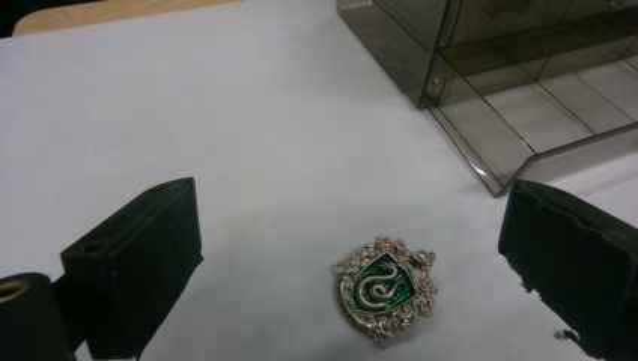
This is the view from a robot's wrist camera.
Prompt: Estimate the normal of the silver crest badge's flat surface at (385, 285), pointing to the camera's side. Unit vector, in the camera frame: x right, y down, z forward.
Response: (-0.25, -0.44, -0.87)

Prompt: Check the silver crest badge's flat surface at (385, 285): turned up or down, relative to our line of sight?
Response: up

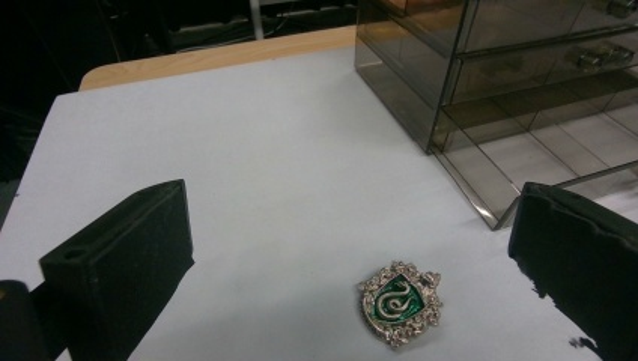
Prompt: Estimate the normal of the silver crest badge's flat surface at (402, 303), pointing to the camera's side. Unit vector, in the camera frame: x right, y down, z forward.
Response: (-0.28, -0.53, -0.80)

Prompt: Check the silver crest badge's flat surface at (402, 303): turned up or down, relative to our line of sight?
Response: up

